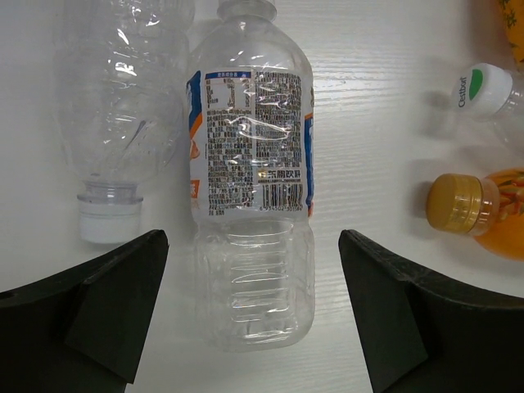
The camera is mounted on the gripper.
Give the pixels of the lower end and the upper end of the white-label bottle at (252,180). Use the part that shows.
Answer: (253,350) and (251,0)
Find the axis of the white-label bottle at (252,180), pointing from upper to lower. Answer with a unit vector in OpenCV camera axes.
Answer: (0.00, 0.99, 0.11)
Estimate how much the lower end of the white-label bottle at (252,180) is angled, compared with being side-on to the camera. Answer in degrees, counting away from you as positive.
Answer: 4
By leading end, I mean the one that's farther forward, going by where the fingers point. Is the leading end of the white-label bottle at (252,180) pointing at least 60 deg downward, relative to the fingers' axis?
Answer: no
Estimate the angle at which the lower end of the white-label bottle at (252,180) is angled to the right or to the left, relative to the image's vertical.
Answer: 0 deg
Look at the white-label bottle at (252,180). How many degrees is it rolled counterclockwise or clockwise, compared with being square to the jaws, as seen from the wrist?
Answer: 1 deg CW
